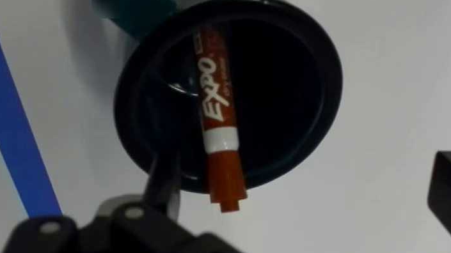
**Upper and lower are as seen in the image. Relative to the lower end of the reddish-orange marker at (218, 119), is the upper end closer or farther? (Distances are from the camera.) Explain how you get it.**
Ends: upper (209, 26); lower (227, 212)
Axis, lower to upper (right, down, forward): x=-0.10, y=-0.98, z=0.16
Result: farther

